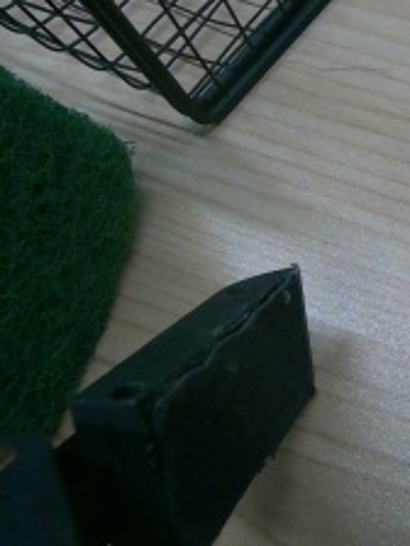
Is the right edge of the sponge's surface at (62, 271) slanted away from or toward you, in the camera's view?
away
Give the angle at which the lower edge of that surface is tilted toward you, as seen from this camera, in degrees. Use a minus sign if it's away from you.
-3
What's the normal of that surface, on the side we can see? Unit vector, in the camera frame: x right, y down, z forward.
(0.88, 0.04, -0.47)
